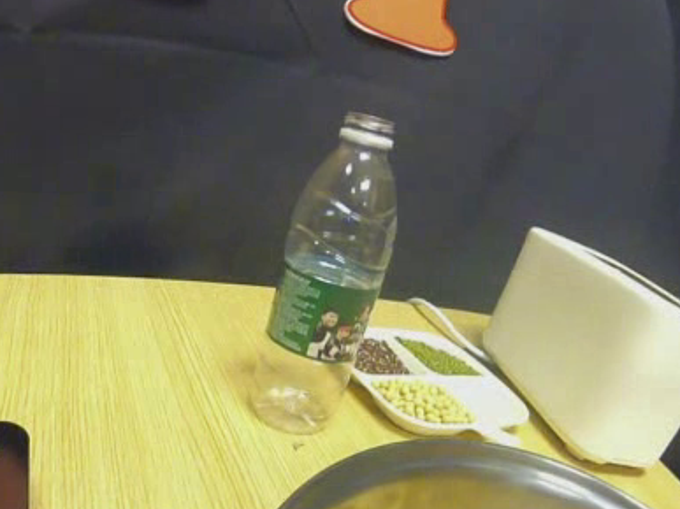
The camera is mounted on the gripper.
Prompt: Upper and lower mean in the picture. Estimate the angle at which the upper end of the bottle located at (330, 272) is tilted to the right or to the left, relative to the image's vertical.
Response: 15° to the right

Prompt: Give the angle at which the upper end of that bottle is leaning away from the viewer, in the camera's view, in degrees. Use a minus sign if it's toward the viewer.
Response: -8

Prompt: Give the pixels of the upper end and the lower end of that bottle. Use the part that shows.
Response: (365, 114) and (283, 430)

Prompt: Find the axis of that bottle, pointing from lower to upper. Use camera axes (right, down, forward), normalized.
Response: [0.24, -0.97, -0.08]

